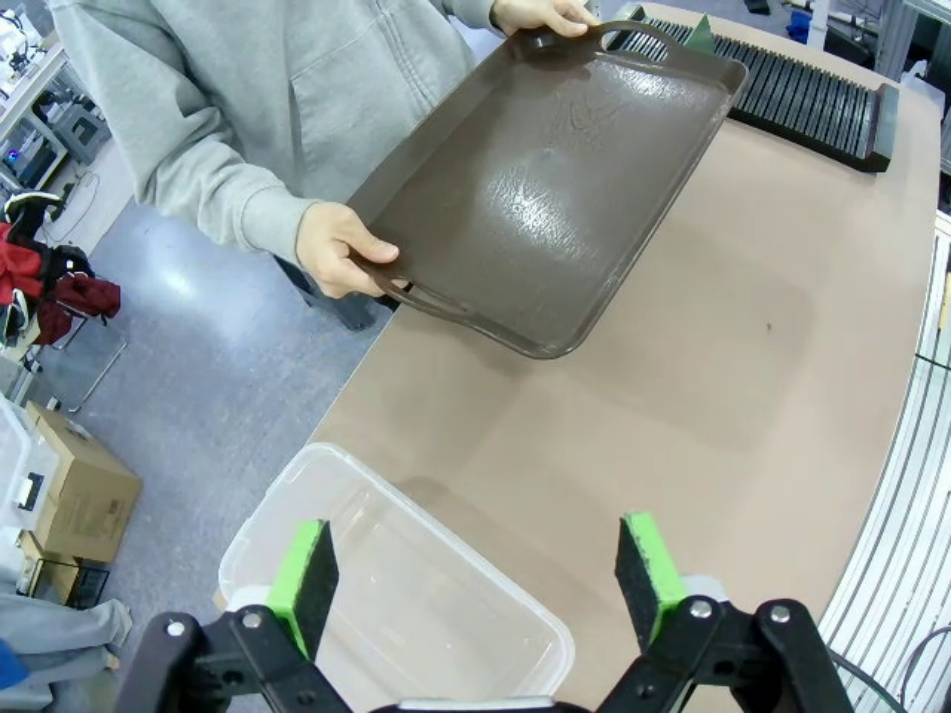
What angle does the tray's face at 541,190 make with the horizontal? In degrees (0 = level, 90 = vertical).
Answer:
6°
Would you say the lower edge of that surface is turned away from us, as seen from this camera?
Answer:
no
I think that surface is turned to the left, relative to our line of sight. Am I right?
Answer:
yes
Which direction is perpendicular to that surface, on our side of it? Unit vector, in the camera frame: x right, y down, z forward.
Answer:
[-0.35, -0.38, -0.86]
